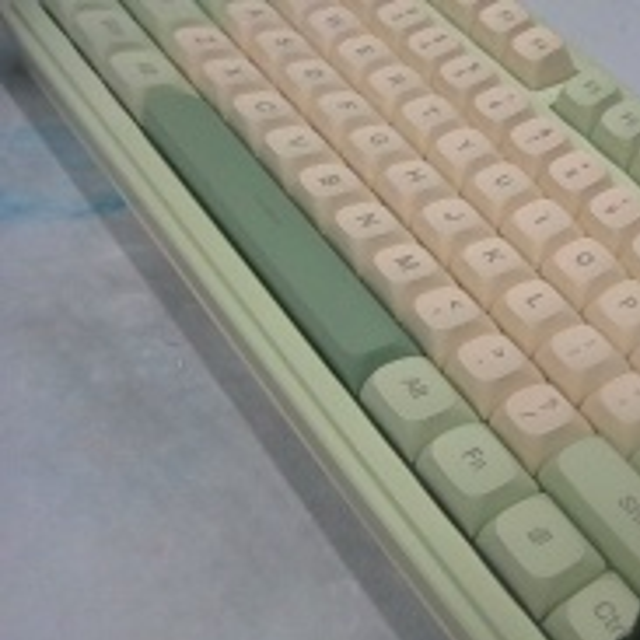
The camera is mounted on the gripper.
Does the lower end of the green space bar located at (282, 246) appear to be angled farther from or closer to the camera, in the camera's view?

closer to the camera

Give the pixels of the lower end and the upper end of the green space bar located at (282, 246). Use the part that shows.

(388, 372) and (154, 94)

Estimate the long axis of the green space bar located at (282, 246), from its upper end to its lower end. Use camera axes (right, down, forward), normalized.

(0.43, 0.59, -0.68)

